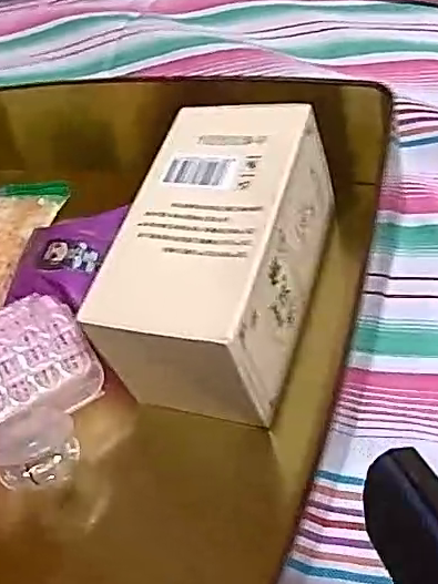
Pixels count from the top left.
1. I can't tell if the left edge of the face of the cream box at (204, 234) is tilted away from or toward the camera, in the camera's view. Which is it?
Away from the camera
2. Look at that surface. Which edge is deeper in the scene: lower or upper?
The upper edge
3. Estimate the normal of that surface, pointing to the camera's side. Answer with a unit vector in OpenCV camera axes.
(-0.26, -0.59, -0.76)
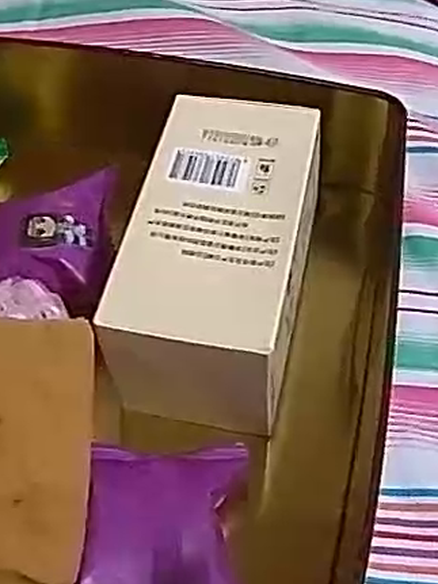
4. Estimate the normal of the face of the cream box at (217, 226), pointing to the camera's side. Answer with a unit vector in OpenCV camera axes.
(-0.04, -0.58, -0.81)
